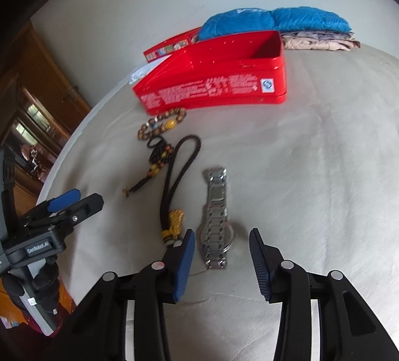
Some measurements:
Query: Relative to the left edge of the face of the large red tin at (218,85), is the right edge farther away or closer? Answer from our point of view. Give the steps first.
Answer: Normal (right, down, forward): [-0.32, 0.84, -0.44]
Result: Closer.
